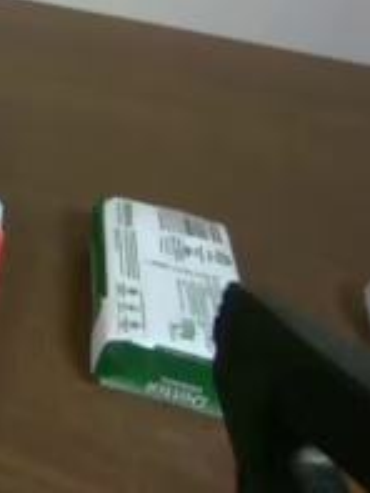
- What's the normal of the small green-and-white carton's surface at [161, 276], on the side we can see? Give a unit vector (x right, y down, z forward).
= x=0.28, y=-0.76, z=-0.58
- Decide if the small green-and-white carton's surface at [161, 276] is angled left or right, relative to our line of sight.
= right
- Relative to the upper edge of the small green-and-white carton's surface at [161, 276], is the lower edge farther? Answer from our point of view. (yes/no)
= no
